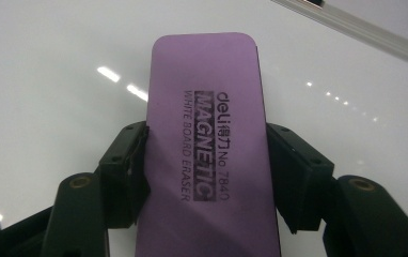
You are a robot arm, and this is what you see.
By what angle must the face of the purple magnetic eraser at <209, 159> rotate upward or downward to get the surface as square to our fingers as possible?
turn it down by 36°

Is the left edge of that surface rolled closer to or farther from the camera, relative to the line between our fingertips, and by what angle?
farther by 6°

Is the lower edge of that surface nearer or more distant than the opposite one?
nearer

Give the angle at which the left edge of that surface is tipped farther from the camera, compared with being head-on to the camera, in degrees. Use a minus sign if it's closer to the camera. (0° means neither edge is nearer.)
-1

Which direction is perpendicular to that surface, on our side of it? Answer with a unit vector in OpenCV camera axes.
x=0.00, y=-0.31, z=-0.95

